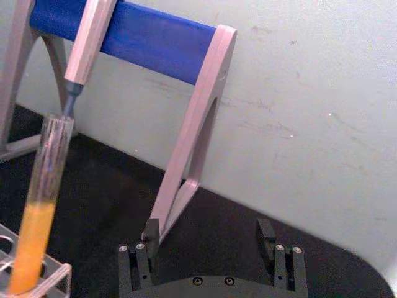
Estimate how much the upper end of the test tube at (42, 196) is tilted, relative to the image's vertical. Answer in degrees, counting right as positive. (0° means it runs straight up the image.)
12

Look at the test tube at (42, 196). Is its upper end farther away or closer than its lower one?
closer

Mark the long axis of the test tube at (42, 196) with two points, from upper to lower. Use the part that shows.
(59, 115) and (21, 293)

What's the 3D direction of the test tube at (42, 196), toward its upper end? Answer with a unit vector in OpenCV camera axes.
[0.29, -0.95, -0.14]

